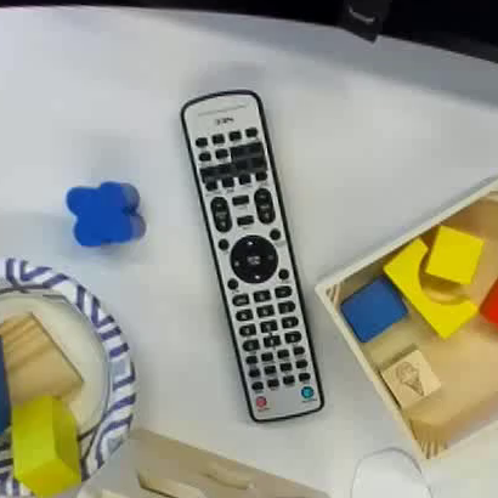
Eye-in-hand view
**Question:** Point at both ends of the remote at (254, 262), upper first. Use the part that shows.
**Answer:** (218, 93) and (288, 418)

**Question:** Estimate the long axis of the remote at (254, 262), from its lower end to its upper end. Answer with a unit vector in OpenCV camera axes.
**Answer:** [-0.20, -0.98, -0.03]

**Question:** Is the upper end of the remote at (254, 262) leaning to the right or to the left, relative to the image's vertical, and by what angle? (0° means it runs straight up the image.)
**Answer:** To the left by 12 deg

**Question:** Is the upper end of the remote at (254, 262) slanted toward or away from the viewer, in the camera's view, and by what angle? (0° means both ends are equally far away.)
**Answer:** Toward the viewer by 3 deg

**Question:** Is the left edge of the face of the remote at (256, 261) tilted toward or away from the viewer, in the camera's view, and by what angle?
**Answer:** Away from the viewer by 5 deg

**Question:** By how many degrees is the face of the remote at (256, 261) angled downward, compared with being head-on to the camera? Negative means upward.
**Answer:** 4

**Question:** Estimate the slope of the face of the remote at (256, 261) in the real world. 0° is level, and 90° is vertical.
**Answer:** 1 deg

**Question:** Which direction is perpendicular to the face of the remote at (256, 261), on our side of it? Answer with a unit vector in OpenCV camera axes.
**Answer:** [-0.09, 0.05, -0.99]

